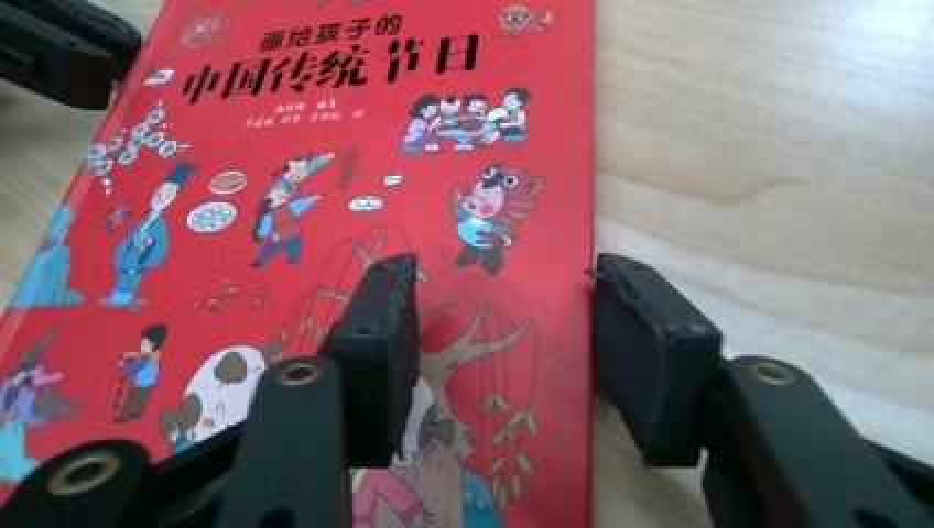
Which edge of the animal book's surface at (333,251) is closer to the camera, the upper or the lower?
lower
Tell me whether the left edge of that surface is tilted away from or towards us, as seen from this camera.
away
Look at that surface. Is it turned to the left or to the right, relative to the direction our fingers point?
left
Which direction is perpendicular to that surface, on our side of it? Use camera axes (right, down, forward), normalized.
x=-0.21, y=-0.39, z=-0.90
